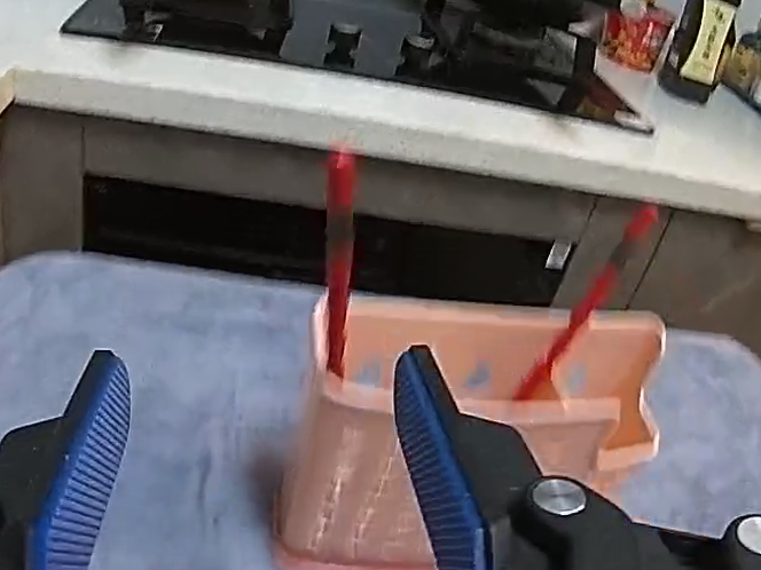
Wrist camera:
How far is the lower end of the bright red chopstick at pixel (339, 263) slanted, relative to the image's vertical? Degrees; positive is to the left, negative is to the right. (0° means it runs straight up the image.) 2
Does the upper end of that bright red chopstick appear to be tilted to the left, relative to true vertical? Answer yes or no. Yes
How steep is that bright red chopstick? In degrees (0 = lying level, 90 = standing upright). 79 deg
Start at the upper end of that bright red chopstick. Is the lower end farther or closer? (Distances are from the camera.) Farther
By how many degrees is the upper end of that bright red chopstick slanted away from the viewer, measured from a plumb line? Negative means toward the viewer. -6
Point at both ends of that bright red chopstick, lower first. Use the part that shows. (335, 376) and (341, 150)
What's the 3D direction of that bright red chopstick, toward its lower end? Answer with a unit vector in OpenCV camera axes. (-0.06, 0.75, 0.66)
